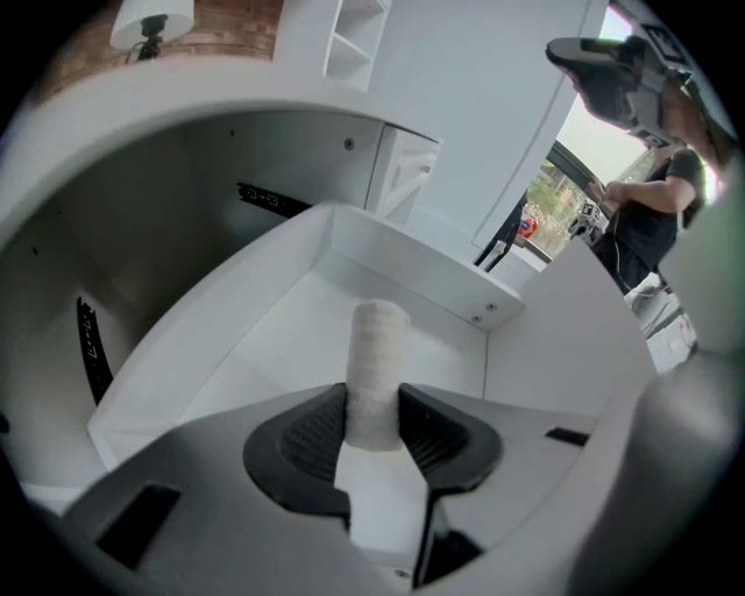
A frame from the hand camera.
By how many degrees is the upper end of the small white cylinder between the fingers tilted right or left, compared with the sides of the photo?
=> 4 deg right.
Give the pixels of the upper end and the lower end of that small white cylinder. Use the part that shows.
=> (380,299) and (368,450)
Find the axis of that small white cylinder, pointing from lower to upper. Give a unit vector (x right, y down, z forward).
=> (0.08, -0.93, 0.35)
